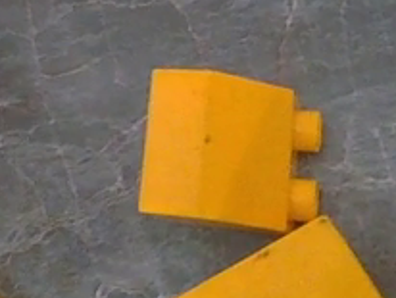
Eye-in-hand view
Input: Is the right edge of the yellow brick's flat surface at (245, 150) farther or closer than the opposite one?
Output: farther
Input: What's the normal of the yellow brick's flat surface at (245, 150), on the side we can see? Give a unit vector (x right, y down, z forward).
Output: x=0.54, y=-0.07, z=-0.84
